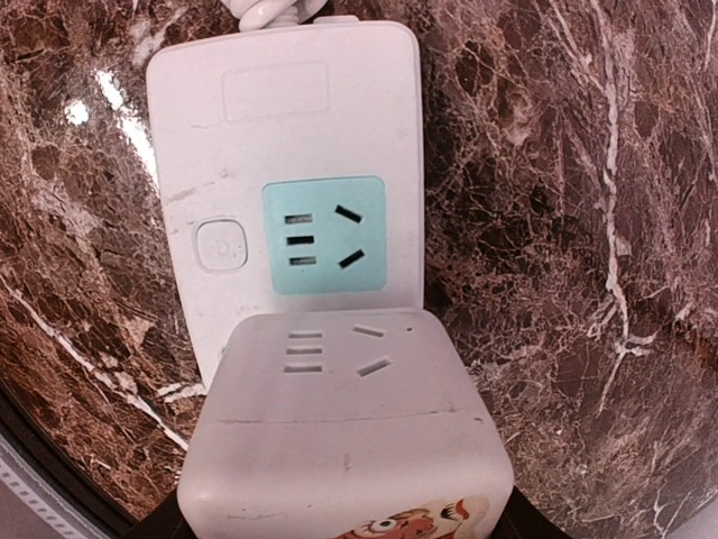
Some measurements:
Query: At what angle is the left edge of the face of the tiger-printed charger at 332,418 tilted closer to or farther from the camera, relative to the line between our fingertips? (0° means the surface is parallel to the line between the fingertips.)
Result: 0°
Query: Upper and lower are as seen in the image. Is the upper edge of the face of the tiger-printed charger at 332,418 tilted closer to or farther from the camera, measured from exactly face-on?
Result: Farther
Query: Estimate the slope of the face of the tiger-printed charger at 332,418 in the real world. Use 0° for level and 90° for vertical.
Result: 88°
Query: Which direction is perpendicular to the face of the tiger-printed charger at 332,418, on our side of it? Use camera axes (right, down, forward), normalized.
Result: x=0.00, y=-0.92, z=-0.39
